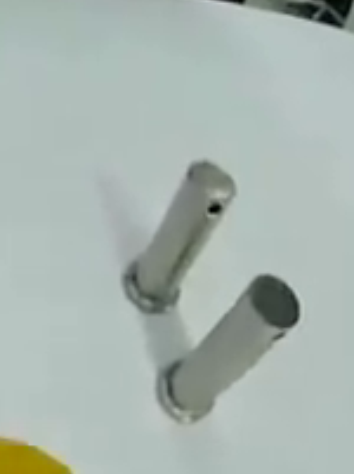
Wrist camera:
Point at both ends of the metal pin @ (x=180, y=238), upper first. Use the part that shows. (x=219, y=168) and (x=137, y=305)
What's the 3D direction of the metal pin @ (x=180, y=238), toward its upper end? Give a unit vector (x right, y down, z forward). x=0.41, y=-0.66, z=-0.63
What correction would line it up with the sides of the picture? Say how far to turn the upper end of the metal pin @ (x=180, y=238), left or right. Turn it left by 31°
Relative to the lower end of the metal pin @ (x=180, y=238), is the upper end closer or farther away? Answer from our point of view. Closer
